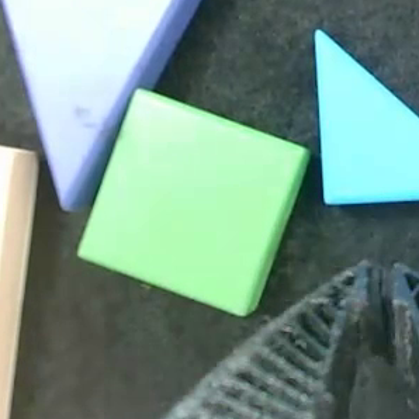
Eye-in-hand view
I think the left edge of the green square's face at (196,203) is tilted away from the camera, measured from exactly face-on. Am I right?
yes
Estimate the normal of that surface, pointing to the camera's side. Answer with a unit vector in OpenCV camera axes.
[-0.35, 0.06, -0.93]
